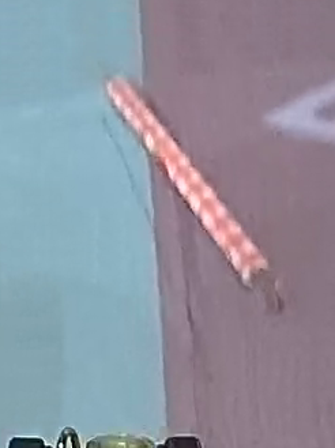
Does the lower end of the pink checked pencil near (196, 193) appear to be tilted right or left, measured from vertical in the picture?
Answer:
Right.
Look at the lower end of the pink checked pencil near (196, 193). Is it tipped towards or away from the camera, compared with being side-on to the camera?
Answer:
Towards the camera.
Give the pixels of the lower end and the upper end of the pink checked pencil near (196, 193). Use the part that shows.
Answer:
(281, 307) and (111, 79)
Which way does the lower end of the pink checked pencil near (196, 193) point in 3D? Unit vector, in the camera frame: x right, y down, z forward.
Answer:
x=0.43, y=0.63, z=-0.64
